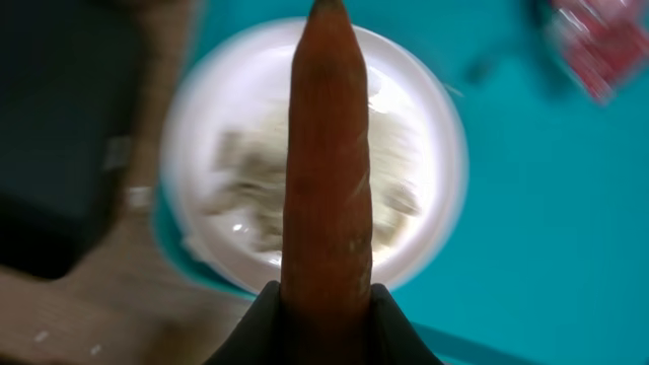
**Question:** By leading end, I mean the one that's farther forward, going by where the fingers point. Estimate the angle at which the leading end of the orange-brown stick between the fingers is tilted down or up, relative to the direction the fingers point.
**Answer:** 60 degrees up

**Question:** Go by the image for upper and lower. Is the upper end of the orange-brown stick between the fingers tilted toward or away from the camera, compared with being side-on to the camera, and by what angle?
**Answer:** 6 degrees away

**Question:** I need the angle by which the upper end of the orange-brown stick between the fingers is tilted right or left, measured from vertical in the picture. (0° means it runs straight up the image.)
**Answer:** 1 degree right

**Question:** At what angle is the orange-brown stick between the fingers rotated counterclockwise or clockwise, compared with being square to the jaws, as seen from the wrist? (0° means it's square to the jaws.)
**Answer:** 0 degrees

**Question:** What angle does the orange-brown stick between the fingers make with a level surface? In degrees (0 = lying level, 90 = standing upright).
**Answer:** 19 degrees

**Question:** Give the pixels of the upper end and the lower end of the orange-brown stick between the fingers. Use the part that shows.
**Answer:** column 330, row 0 and column 325, row 352

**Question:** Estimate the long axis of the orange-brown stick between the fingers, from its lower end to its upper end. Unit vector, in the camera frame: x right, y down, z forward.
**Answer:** [0.02, -1.00, 0.07]

